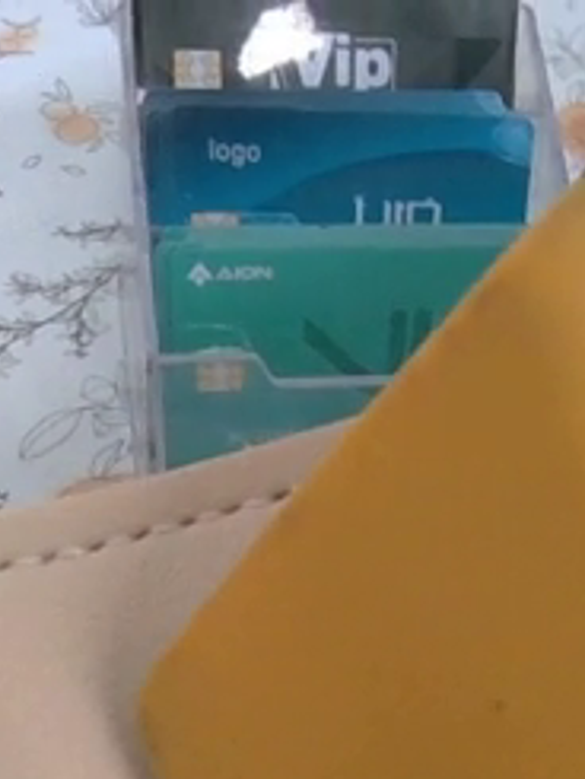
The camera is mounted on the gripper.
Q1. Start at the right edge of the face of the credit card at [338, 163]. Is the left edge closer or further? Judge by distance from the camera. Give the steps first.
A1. Normal (right, down, forward): [0.17, 0.08, -0.98]
Result: Closer.

